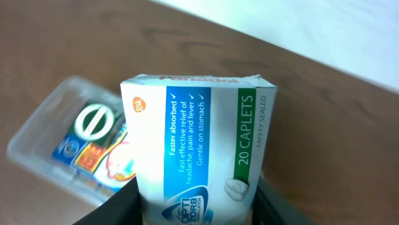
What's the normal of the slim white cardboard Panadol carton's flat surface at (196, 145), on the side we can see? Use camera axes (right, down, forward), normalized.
(0.00, 0.19, -0.98)
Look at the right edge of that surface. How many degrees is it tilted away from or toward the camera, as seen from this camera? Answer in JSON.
{"direction": "toward", "degrees": 1}
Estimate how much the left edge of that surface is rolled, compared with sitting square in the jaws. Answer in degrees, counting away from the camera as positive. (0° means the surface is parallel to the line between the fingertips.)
0
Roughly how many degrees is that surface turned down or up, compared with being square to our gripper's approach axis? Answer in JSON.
{"direction": "up", "degrees": 14}
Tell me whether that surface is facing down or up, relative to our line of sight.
Down.
